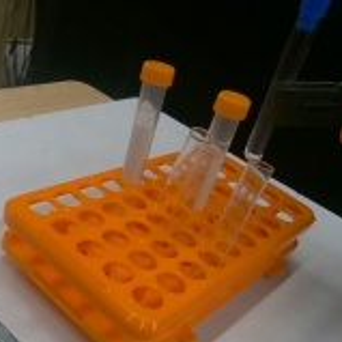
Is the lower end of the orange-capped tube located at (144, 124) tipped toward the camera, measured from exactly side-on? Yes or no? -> No
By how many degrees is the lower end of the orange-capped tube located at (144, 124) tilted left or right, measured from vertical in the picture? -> 15° left
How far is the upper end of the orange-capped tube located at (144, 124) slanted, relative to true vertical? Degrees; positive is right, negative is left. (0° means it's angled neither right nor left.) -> -5
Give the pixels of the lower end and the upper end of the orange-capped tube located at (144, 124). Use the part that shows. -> (129, 182) and (161, 62)
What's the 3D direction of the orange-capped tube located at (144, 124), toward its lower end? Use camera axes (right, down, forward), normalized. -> x=-0.27, y=0.89, z=0.36
